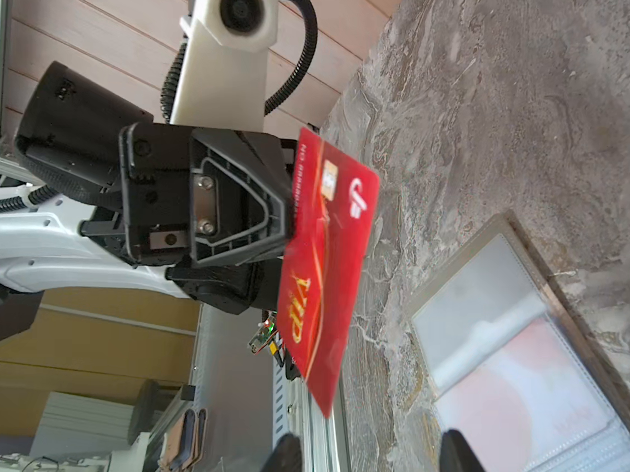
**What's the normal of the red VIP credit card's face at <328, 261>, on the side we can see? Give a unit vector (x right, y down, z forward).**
(-0.90, 0.02, -0.43)

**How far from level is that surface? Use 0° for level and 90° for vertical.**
19 deg

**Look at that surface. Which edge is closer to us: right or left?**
right

